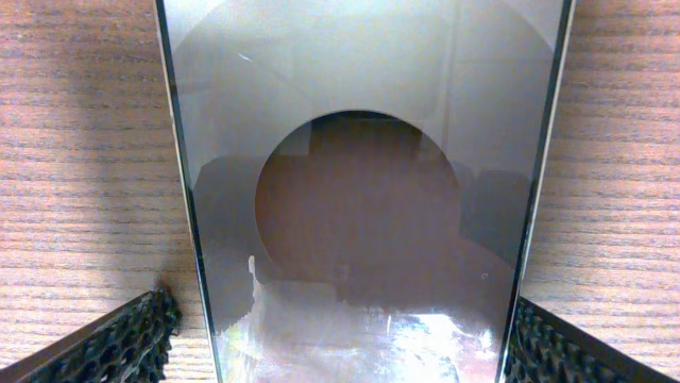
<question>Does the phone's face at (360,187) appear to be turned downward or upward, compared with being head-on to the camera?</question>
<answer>Downward</answer>
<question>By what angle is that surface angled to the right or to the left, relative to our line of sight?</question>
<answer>To the right by 3 degrees</answer>
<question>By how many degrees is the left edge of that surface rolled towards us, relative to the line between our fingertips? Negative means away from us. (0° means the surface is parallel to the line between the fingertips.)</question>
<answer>0</answer>
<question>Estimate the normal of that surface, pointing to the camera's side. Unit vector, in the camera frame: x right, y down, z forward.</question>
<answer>x=-0.01, y=0.32, z=-0.95</answer>
